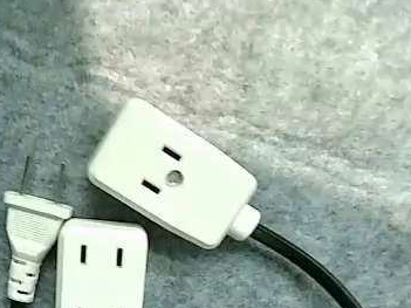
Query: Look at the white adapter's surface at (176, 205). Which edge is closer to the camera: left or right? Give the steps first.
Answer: Normal (right, down, forward): [0.23, -0.01, -0.97]
Result: the left edge
